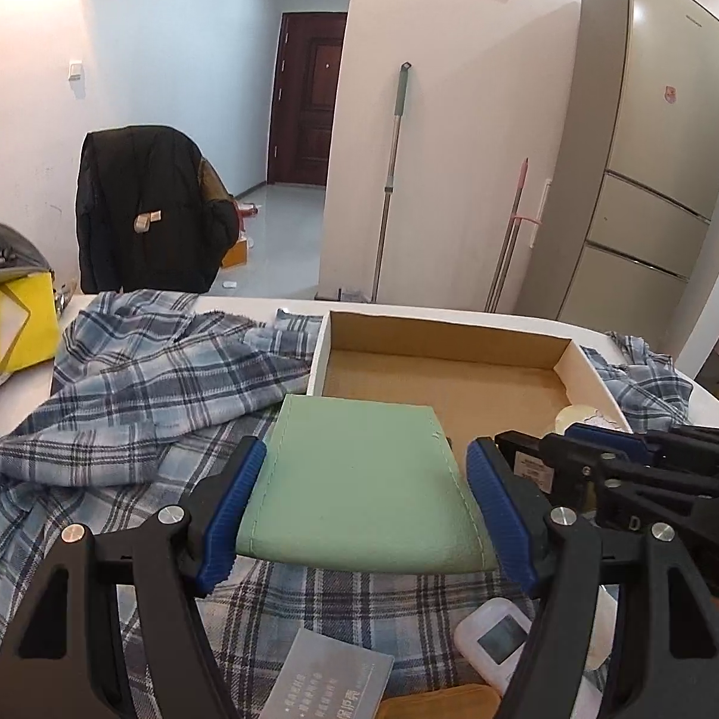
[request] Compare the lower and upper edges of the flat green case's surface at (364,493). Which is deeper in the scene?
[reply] the upper edge
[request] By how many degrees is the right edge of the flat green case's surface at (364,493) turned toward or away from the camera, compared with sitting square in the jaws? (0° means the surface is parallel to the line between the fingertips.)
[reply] 8 deg away from the camera
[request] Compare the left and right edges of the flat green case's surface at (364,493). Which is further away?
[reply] the right edge
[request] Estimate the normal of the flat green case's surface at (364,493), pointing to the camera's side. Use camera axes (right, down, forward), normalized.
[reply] [0.15, -0.91, -0.38]
